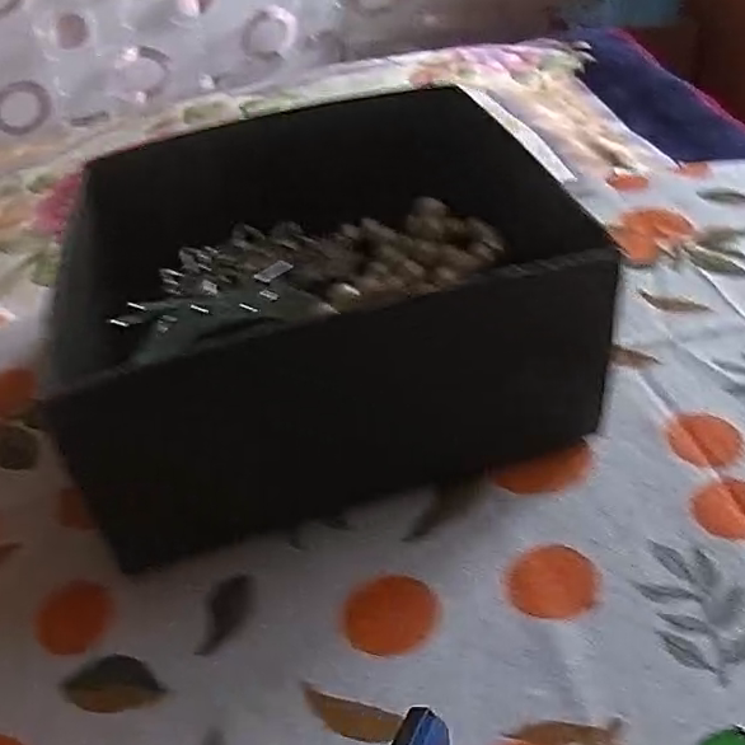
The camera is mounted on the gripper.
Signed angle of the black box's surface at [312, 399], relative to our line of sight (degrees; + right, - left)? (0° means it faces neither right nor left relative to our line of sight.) 14
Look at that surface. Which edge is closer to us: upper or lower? upper
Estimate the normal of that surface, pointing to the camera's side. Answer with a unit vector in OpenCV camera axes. [0.24, 0.60, -0.76]
